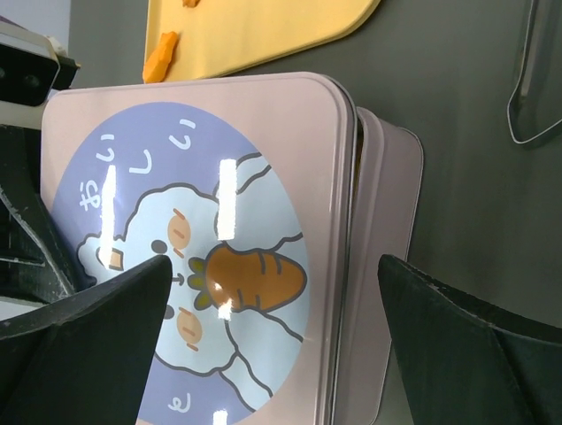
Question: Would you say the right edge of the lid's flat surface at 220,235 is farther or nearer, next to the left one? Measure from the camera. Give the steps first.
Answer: Normal (right, down, forward): [-0.43, 0.05, -0.90]
Result: Nearer.

